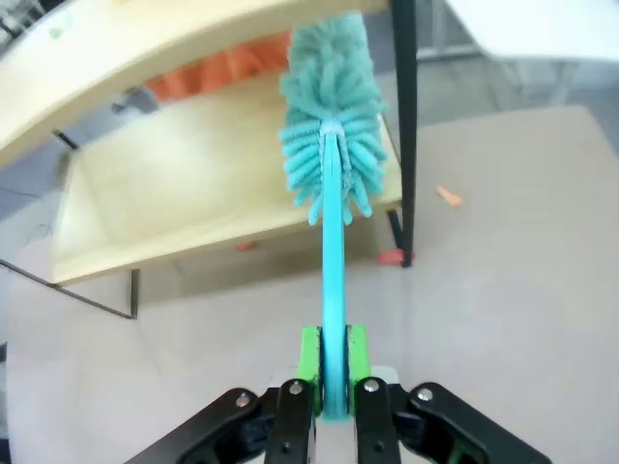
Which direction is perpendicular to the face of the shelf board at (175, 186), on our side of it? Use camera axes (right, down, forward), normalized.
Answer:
(-0.22, -0.40, -0.89)
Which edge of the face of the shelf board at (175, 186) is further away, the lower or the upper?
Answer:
Upper.
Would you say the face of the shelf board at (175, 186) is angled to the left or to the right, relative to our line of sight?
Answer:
Left.
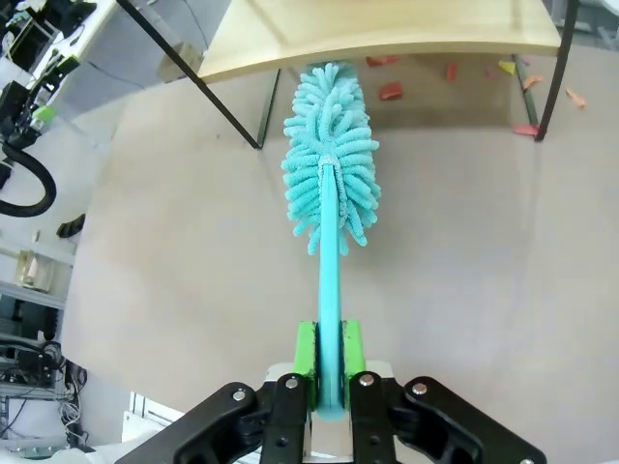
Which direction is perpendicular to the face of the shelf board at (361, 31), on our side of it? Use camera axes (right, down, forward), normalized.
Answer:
(-0.33, -0.34, -0.88)
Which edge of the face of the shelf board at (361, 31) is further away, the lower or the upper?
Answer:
Upper.
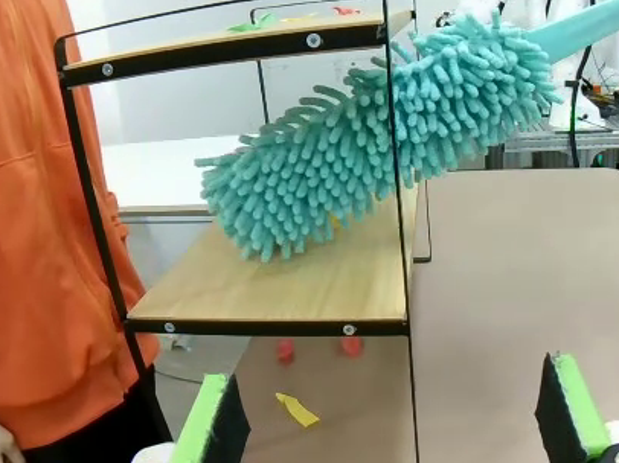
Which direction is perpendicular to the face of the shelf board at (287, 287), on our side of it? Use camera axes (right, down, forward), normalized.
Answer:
(-0.12, -0.91, -0.39)
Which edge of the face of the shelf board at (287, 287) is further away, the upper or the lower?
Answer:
Upper.
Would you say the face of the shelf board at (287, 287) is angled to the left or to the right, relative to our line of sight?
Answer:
Left.
